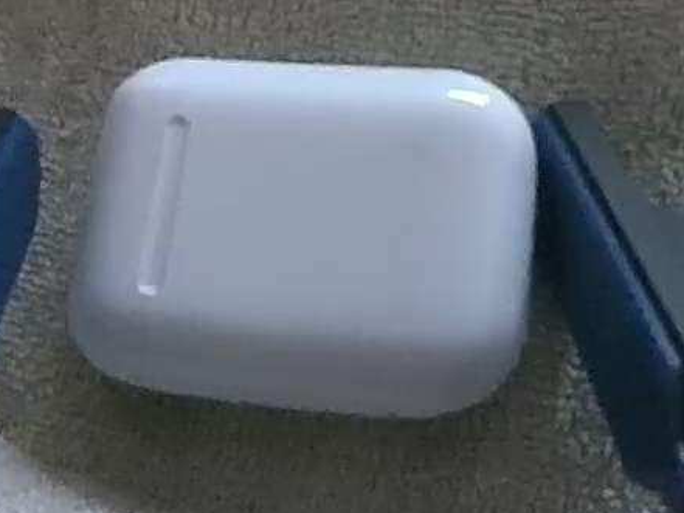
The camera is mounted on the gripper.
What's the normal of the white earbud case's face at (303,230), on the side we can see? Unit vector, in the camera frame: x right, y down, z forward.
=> x=-0.12, y=-0.16, z=-0.98
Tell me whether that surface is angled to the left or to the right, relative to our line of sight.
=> to the left
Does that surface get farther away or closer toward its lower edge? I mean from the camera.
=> closer
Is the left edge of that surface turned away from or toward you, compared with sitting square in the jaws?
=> away from me
